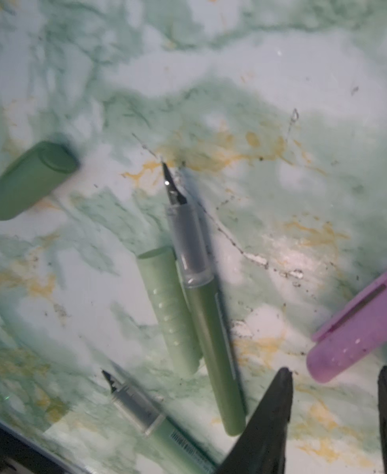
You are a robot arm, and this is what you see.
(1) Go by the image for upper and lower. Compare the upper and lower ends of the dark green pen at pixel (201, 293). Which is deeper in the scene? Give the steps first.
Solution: Ends: lower (238, 434); upper (168, 161)
Axis, upper to lower (right, down, forward): x=0.23, y=0.95, z=0.22
Result: The lower end
